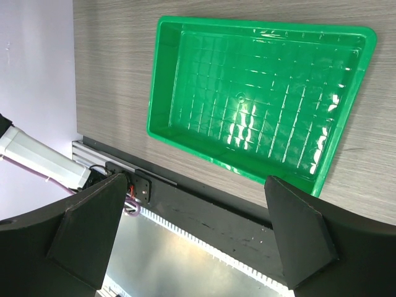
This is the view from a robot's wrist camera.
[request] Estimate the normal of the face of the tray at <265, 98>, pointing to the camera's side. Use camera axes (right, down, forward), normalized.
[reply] [-0.59, 0.16, -0.79]
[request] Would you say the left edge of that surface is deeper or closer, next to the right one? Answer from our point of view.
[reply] deeper
